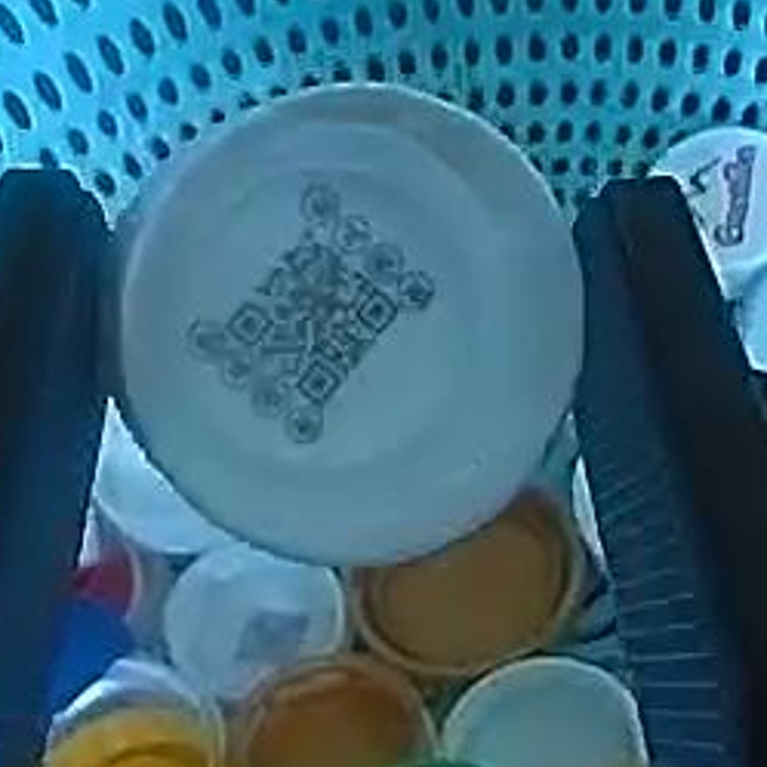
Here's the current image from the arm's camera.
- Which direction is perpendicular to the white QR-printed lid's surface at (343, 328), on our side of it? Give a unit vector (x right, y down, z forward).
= [0.02, -0.06, -1.00]
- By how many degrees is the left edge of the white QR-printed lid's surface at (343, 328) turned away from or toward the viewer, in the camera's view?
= 0 degrees.
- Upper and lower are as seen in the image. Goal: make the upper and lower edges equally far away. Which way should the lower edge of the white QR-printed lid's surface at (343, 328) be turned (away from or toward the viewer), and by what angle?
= Turn it away from the viewer by 5 degrees.
